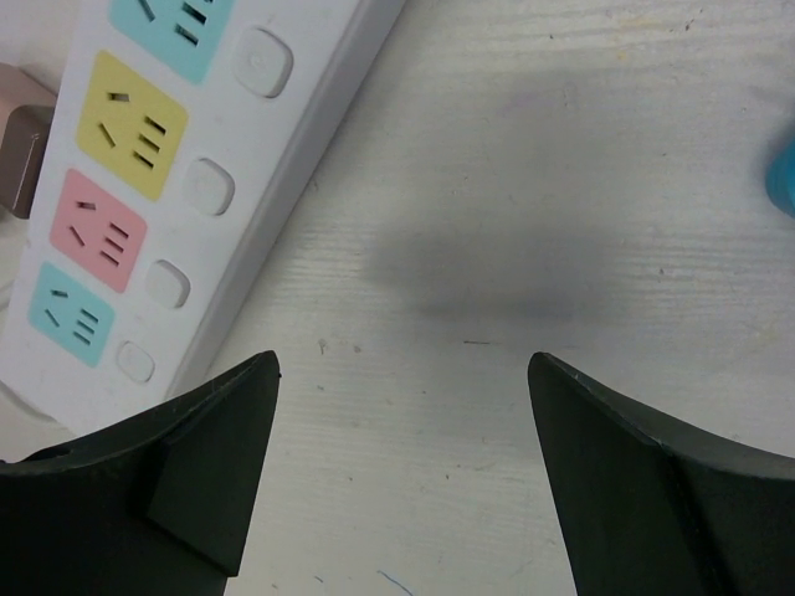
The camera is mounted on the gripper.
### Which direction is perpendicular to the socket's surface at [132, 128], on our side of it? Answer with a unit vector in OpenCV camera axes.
[-0.27, 0.37, -0.89]

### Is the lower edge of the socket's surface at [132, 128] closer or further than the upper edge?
further

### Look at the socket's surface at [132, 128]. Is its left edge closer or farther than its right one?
farther

